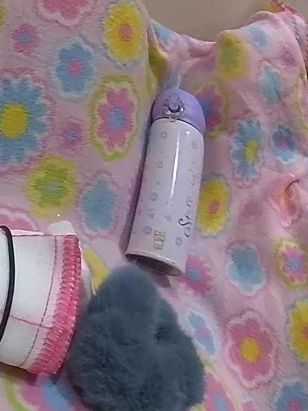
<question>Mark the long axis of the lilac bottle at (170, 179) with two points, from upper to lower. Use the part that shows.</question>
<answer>(174, 88) and (156, 270)</answer>
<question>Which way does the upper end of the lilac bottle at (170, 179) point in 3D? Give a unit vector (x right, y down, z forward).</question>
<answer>[0.19, -0.92, 0.35]</answer>
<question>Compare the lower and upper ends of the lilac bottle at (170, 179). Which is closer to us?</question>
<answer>Lower</answer>
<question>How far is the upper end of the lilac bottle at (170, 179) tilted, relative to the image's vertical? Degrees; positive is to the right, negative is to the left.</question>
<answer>6</answer>
